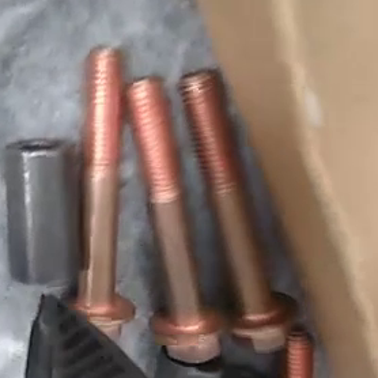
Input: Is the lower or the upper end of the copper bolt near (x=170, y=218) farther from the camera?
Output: lower
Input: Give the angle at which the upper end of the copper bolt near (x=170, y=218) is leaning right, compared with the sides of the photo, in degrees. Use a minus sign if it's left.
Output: -10
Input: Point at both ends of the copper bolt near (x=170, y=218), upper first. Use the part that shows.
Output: (x=145, y=78) and (x=195, y=362)
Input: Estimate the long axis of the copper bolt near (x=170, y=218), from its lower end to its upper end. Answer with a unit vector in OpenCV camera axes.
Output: [-0.16, -0.96, -0.21]
